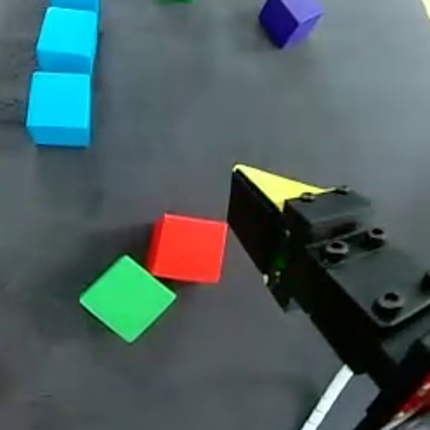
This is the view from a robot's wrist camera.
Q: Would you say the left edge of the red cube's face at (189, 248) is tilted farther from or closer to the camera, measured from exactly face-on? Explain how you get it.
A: Normal (right, down, forward): x=0.31, y=-0.13, z=-0.94
Result: Closer to the camera
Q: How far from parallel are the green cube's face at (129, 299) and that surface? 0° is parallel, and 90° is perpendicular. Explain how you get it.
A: Normal (right, down, forward): x=0.32, y=-0.17, z=-0.93
Other normal: x=0.31, y=-0.13, z=-0.94
Result: 2°
